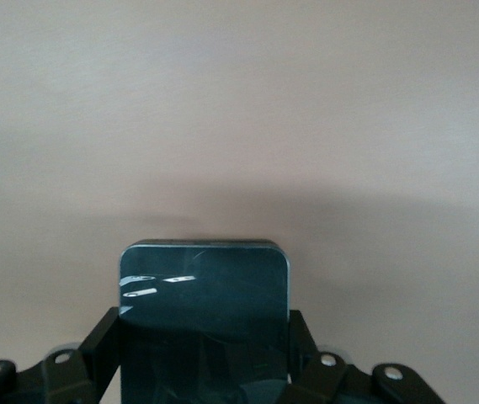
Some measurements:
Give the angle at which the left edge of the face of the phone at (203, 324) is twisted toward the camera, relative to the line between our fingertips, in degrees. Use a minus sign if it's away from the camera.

-2

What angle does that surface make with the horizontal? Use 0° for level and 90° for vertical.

7 deg

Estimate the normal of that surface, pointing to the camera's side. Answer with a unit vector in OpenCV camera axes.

[0.01, 0.05, -1.00]

